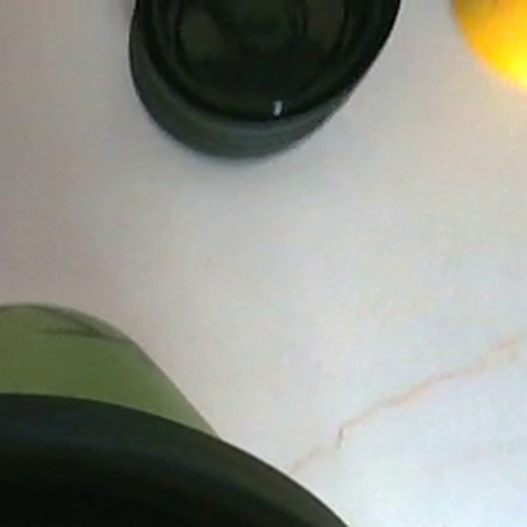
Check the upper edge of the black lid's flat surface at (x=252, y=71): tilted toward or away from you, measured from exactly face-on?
Away.
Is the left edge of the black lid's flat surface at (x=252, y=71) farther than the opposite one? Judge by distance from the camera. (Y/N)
N
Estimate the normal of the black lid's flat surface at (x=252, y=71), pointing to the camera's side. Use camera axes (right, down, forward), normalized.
(0.20, -0.36, -0.91)
